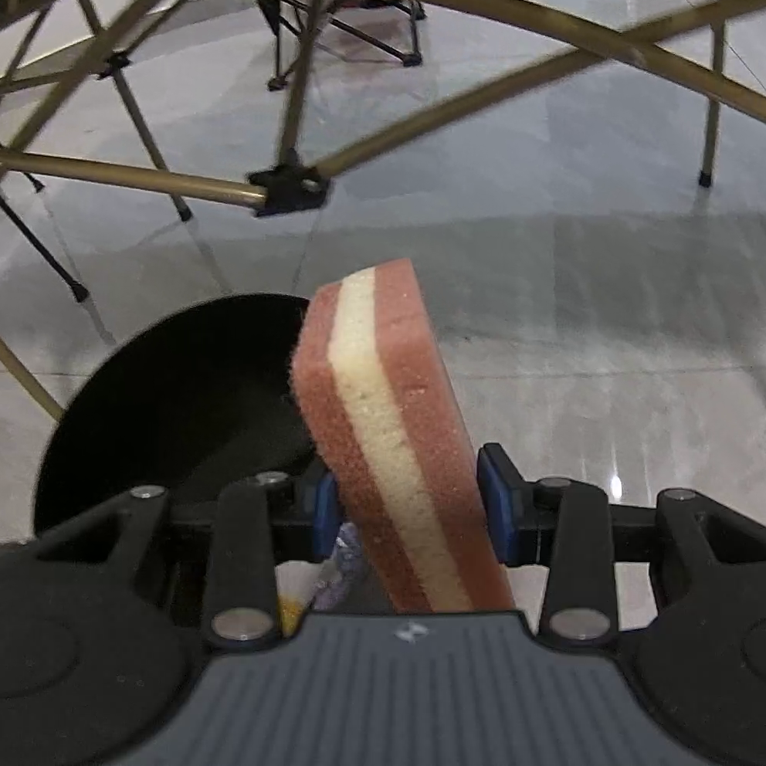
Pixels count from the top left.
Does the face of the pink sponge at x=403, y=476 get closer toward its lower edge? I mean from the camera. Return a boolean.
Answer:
False
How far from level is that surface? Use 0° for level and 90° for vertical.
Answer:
60°
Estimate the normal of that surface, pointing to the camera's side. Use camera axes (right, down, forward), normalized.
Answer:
x=0.01, y=0.41, z=-0.91
